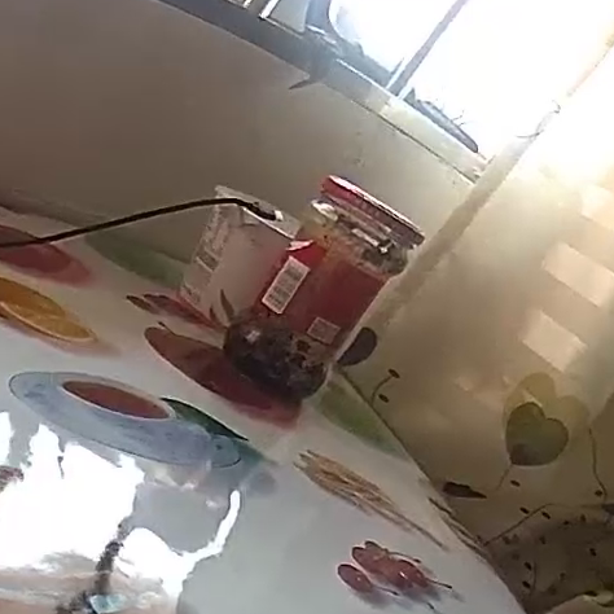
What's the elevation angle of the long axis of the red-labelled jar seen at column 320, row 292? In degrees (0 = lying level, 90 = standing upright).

90°.

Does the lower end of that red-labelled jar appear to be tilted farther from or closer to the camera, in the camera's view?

Farther.

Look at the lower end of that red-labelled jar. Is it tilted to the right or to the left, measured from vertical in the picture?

Left.

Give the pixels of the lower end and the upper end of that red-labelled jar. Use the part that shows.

column 258, row 385 and column 382, row 202

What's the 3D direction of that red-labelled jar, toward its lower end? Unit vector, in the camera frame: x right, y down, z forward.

[-0.53, 0.83, 0.19]

